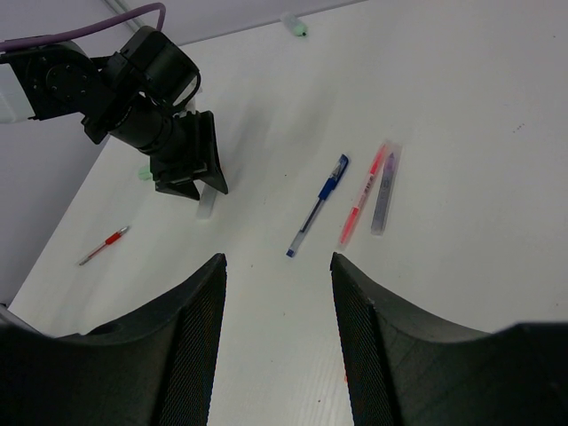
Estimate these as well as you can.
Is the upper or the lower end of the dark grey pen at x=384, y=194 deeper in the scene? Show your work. Ends: upper x=392, y=152; lower x=376, y=234
Axis, lower to upper (right, down, forward): (0.28, -0.89, 0.36)
Result: The upper end.
